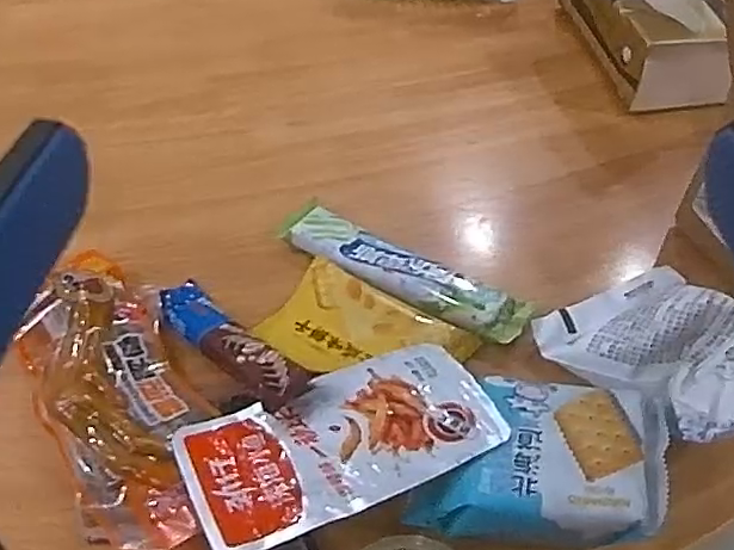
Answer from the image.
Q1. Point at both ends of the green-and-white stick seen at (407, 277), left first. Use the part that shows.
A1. (294, 216) and (524, 331)

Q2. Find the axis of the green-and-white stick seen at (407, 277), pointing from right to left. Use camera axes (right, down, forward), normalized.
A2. (-0.83, -0.46, 0.30)

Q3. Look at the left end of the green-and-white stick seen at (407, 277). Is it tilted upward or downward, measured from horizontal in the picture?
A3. Upward

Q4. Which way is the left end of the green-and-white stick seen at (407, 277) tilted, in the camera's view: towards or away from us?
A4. Away from us

